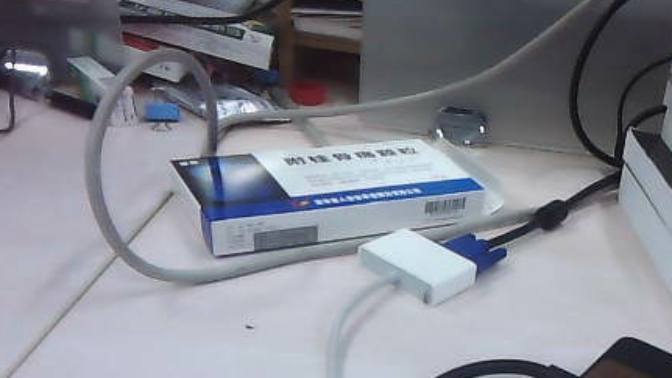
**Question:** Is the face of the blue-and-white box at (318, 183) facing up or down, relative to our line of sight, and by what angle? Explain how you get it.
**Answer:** Normal (right, down, forward): [0.05, -0.91, -0.41]
Result: Up by 66 deg

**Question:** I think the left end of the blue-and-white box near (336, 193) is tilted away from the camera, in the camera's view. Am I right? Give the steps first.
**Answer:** Ends: left (181, 212); right (484, 175)
Axis, right to left (right, down, forward): [-0.92, 0.13, -0.37]
Result: No

